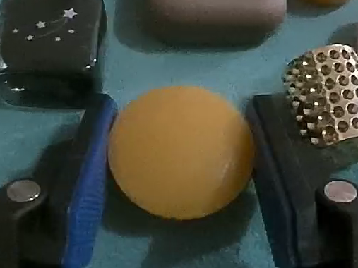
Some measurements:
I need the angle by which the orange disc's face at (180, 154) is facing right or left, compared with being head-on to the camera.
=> Right by 2°
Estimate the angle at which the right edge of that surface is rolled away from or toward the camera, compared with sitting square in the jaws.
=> Away from the camera by 1°
